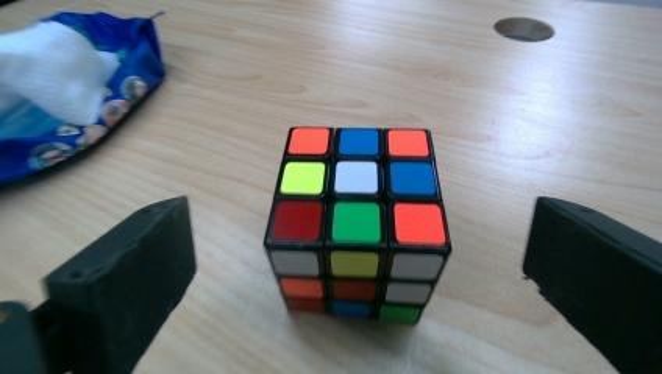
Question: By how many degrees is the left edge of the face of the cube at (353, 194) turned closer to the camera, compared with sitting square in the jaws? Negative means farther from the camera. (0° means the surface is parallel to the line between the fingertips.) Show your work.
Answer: Normal (right, down, forward): [-0.05, -0.64, -0.76]
Line between the fingertips: [1.00, 0.01, 0.01]
Result: -4

